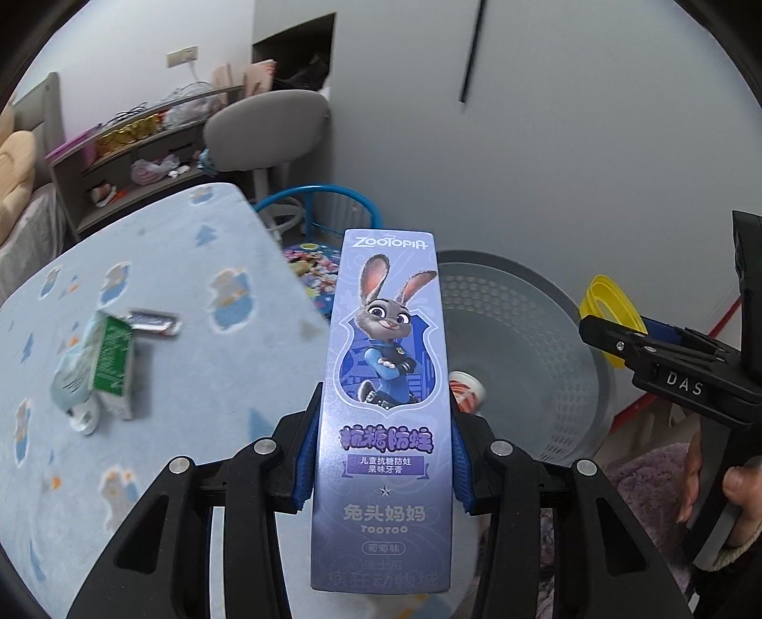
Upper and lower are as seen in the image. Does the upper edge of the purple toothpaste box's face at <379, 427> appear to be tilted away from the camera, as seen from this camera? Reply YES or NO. YES
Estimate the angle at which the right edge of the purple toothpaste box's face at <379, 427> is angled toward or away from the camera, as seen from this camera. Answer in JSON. {"direction": "away", "degrees": 2}
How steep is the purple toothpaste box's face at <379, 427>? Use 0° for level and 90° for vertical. 9°
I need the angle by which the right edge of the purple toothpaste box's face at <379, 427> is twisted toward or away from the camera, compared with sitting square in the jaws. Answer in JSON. {"direction": "away", "degrees": 1}
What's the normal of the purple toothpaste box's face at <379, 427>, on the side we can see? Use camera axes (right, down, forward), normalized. [0.03, -0.57, -0.82]
